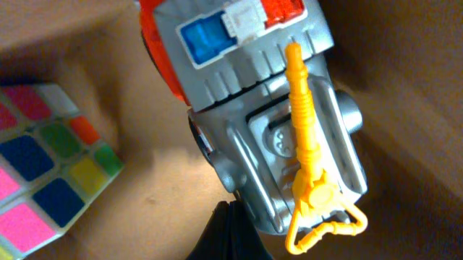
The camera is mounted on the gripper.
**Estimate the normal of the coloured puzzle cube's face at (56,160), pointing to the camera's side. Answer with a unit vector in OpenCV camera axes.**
[0.85, -0.53, -0.08]

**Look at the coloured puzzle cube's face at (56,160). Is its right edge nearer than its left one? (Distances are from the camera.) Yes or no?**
no

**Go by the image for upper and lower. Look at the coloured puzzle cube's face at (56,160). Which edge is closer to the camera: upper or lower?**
lower

